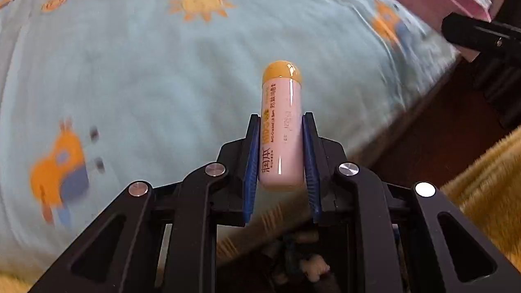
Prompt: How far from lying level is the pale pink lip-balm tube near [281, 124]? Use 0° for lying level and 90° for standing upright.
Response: 2°

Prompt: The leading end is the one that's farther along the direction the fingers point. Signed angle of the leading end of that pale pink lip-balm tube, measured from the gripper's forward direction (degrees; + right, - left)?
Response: 2

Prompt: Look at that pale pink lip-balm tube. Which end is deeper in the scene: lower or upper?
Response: upper

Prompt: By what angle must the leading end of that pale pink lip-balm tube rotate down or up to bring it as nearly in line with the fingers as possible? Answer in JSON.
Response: {"turn": "down", "degrees": 30}

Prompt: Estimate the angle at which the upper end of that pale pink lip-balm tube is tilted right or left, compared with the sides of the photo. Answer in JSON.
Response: {"direction": "right", "degrees": 2}

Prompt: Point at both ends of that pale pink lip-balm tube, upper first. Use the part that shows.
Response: [283, 60] and [279, 188]

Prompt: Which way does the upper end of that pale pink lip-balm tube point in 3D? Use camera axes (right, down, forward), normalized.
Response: x=0.08, y=-0.91, z=0.41

